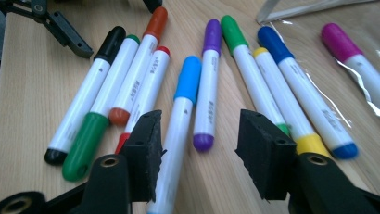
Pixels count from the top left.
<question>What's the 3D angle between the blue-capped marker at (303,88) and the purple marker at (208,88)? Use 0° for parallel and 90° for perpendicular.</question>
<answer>23 degrees.</answer>
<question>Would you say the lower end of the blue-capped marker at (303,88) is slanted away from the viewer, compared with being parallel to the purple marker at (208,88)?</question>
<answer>Yes.</answer>
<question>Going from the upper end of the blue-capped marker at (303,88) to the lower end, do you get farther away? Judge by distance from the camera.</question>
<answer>No.</answer>
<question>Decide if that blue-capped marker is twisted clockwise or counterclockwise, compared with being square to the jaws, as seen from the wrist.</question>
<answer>CCW.</answer>
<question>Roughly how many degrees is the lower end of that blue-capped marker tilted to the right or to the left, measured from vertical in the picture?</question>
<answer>Right by 33 degrees.</answer>
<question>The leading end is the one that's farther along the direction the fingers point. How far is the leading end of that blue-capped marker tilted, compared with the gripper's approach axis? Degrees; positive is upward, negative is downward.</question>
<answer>44</answer>
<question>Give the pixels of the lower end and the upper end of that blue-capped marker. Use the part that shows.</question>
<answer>(349,158) and (262,27)</answer>
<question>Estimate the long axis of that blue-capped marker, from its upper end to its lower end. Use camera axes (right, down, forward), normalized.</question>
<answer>x=0.26, y=0.84, z=-0.47</answer>
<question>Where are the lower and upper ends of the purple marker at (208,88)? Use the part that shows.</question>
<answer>(201,151) and (215,19)</answer>
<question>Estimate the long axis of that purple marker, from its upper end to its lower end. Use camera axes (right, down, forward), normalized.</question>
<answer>x=-0.13, y=0.85, z=-0.51</answer>
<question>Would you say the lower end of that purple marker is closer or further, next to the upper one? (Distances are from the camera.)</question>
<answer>Closer.</answer>
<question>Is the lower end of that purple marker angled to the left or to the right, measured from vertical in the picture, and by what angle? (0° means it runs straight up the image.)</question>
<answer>Left by 6 degrees.</answer>
